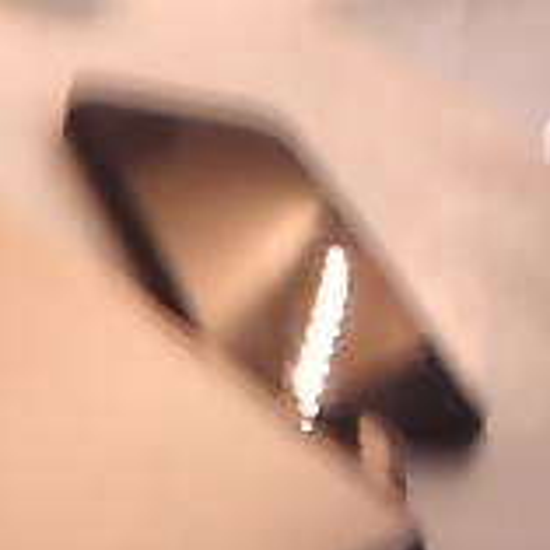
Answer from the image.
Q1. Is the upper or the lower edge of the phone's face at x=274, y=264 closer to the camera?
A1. Lower

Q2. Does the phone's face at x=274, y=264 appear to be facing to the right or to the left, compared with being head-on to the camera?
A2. Right

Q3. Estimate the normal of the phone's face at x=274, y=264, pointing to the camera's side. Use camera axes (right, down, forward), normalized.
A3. x=0.43, y=-0.79, z=-0.44

